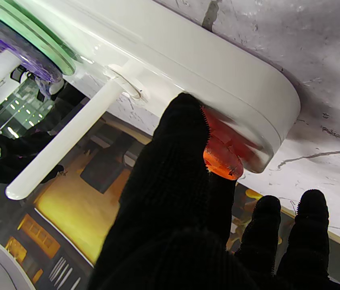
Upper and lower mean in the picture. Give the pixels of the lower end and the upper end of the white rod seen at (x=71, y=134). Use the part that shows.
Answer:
(x=12, y=199) and (x=120, y=81)
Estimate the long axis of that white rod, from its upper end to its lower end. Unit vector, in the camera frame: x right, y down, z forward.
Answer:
x=-0.60, y=0.80, z=-0.07
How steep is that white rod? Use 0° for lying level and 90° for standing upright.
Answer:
88°.
